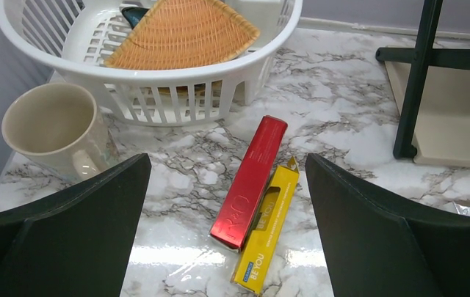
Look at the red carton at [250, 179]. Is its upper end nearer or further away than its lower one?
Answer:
Further away.
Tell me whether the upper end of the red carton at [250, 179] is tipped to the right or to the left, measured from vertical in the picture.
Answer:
To the right.
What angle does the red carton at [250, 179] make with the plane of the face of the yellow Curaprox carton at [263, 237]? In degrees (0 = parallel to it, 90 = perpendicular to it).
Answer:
0°.
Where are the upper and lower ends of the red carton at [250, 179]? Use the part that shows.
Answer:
[274, 117] and [224, 246]
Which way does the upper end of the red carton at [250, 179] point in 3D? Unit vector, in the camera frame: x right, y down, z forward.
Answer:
(0.37, -0.83, 0.41)
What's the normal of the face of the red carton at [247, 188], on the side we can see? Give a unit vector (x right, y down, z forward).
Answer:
(0.06, -0.42, -0.91)
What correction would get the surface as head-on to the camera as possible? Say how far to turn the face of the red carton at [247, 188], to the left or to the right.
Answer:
Turn it to the left by 6°.
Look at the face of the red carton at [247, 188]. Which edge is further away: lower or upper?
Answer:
The upper edge.
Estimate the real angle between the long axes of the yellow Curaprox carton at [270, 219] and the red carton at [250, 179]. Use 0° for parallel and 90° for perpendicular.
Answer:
2°.
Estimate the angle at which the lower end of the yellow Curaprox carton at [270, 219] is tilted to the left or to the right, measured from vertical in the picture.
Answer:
To the left by 20°.
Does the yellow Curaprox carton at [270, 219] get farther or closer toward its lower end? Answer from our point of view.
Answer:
Closer.
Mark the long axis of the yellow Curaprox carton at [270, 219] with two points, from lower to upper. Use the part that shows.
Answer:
[244, 288] and [293, 157]
